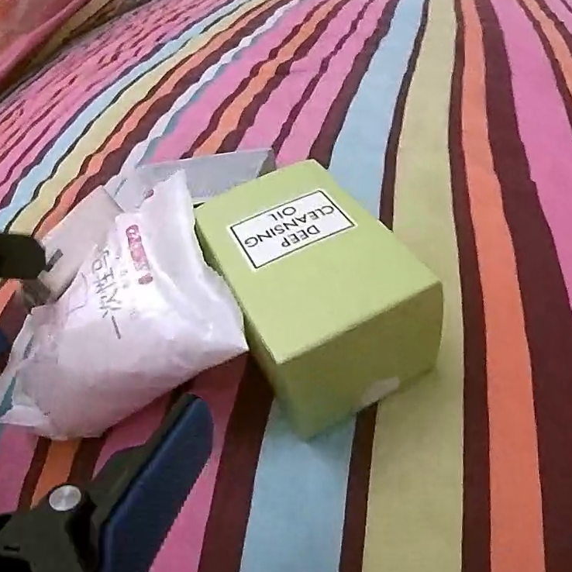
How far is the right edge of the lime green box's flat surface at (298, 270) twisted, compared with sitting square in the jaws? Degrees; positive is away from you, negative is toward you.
0
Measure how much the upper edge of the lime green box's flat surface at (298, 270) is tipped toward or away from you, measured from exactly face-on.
Away by 43°.
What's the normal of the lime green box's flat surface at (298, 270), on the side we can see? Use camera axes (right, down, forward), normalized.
x=-0.18, y=-0.65, z=-0.74
